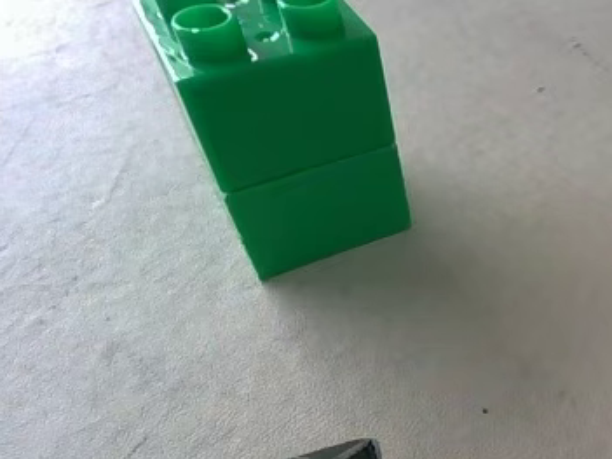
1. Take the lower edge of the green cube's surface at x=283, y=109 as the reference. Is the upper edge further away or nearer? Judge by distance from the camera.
Nearer.
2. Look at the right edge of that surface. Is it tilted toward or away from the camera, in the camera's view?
Away from the camera.
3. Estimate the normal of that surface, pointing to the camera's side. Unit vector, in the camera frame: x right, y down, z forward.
(0.27, 0.55, -0.79)
